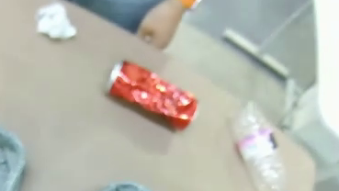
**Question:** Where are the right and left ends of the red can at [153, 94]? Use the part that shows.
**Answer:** [195, 116] and [110, 72]

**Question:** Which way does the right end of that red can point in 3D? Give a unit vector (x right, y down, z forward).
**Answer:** (0.87, 0.46, 0.18)

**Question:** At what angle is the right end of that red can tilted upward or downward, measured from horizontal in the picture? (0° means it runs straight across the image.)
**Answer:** 27° down

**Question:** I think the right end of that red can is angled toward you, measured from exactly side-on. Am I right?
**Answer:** No

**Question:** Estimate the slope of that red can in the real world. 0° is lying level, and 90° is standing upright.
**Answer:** 1°

